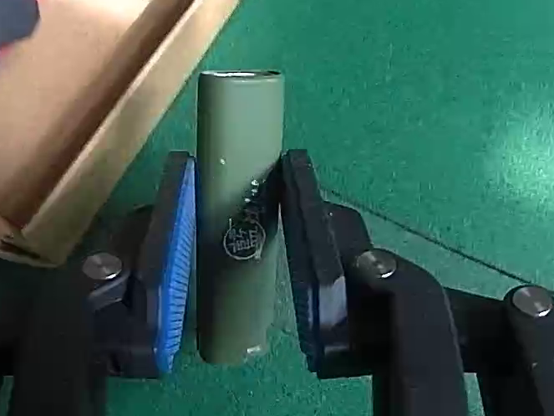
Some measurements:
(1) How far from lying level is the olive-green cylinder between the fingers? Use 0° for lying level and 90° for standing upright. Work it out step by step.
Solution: Ends: lower x=234, y=364; upper x=238, y=71
Axis, upper to lower (right, down, forward): x=-0.02, y=0.94, z=0.33
Up: x=-0.05, y=-0.30, z=-0.95
Result: 37°
